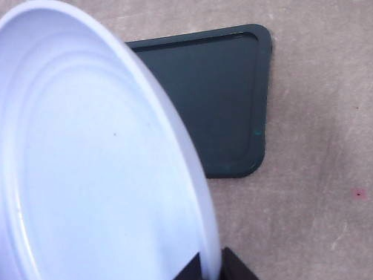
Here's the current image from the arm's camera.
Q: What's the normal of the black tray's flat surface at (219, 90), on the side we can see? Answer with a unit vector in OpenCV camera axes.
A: x=-0.35, y=-0.45, z=-0.83
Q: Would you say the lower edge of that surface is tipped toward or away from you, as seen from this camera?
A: Toward.
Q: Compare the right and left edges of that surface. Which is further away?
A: Left.
